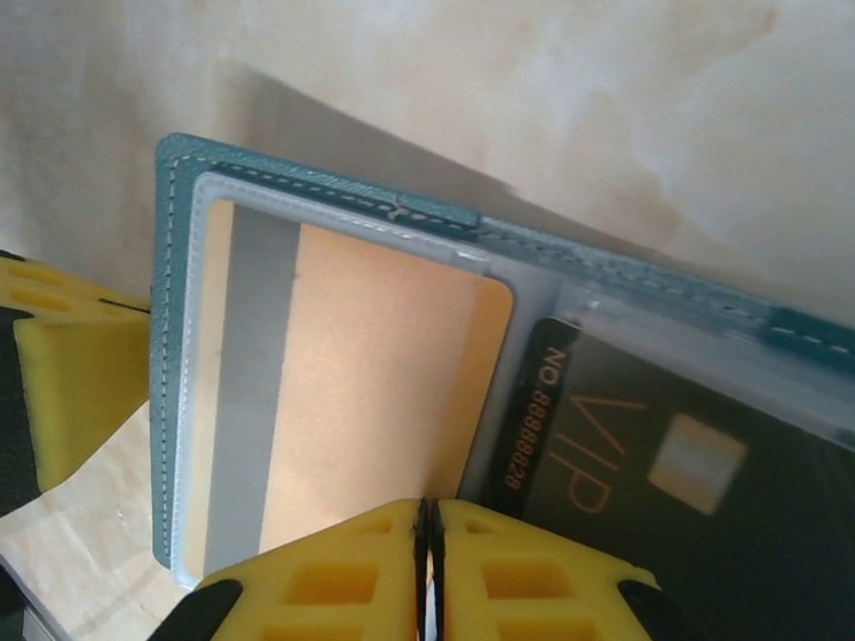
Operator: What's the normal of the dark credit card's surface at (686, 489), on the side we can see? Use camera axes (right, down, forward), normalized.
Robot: [-0.50, 0.21, -0.84]
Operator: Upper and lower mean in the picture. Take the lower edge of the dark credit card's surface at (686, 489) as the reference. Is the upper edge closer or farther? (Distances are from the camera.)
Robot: closer
